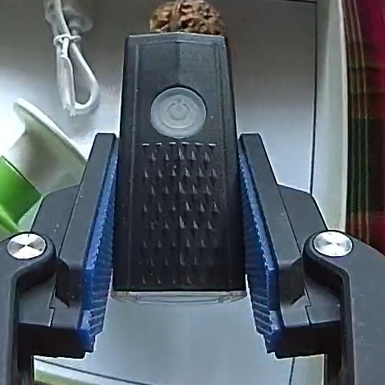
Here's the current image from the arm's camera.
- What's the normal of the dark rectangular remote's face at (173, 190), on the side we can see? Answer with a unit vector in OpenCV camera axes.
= x=0.01, y=-0.32, z=-0.95
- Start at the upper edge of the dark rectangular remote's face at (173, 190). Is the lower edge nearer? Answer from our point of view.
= Yes.
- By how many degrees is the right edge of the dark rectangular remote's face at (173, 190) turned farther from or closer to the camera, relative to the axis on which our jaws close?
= 2° closer.
